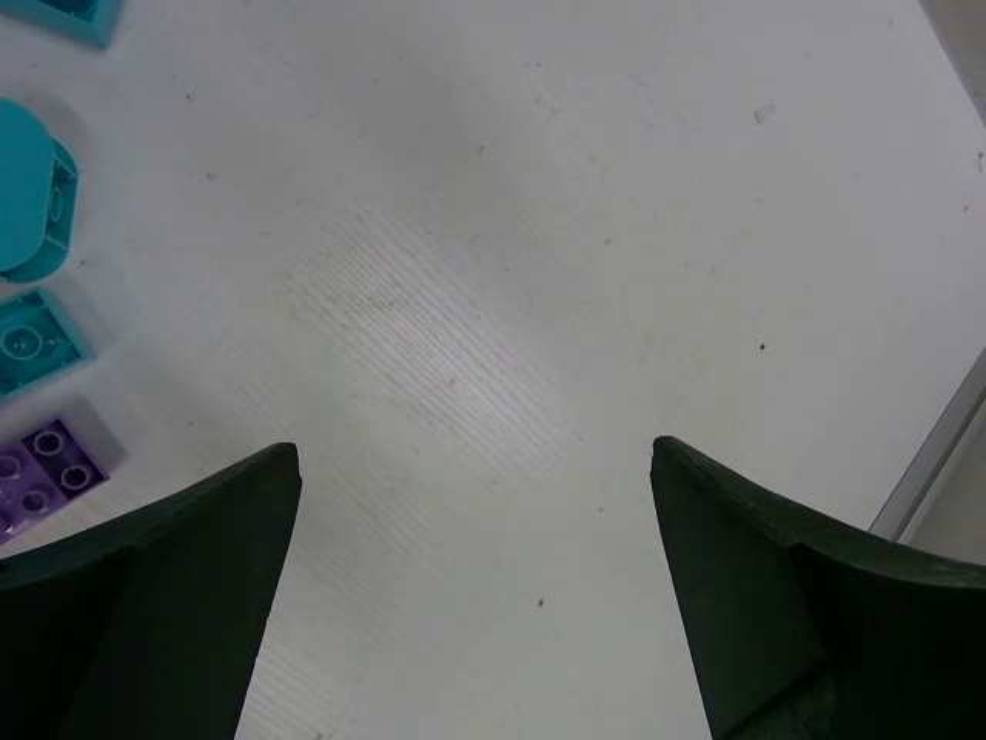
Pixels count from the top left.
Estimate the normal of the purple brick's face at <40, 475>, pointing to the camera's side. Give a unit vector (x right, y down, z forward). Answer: x=0.48, y=-0.04, z=-0.88
